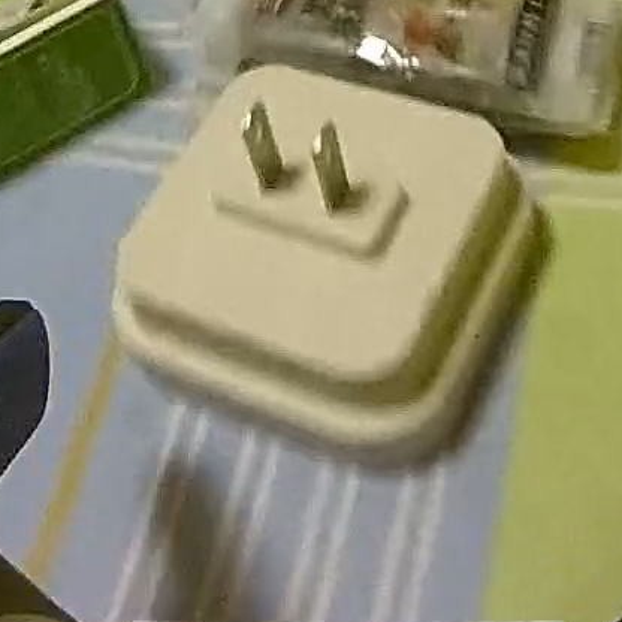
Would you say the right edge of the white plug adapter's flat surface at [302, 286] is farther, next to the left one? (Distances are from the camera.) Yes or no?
No
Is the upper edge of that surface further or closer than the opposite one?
Further
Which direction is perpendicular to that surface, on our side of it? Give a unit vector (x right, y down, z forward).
[-0.18, -0.43, -0.88]
